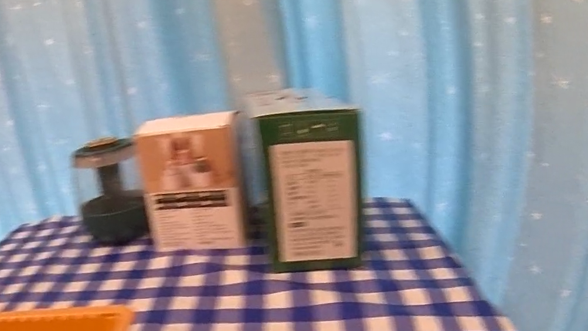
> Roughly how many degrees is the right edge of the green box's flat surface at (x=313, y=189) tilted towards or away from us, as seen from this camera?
9 degrees away.
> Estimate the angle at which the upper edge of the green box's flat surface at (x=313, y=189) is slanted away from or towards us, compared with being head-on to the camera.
18 degrees towards.
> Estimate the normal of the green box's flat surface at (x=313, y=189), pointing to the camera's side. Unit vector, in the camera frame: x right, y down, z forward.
(0.12, 0.25, -0.96)
